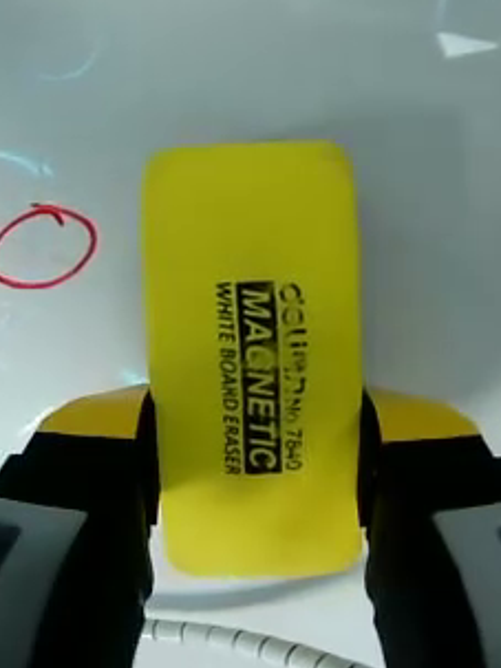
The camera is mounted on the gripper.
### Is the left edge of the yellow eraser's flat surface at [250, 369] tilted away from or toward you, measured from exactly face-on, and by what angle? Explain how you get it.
Normal (right, down, forward): (-0.03, 0.16, -0.99)
Result: Away by 2 degrees

